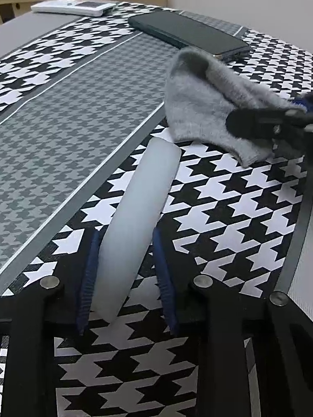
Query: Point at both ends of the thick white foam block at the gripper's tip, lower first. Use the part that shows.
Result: x=99, y=318 and x=164, y=139
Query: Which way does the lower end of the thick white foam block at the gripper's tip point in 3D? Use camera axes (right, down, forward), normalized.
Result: [-0.27, 0.84, -0.47]
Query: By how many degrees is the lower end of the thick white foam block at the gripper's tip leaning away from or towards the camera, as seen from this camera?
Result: 25 deg towards.
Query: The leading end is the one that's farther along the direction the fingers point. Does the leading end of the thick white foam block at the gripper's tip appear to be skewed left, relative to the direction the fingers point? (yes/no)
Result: No.
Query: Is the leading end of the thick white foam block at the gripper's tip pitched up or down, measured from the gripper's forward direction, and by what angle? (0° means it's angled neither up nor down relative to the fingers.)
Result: 39 deg up.
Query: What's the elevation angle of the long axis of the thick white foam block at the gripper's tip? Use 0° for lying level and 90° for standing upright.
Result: 1 deg.
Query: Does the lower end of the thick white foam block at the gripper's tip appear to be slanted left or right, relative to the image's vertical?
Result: Left.
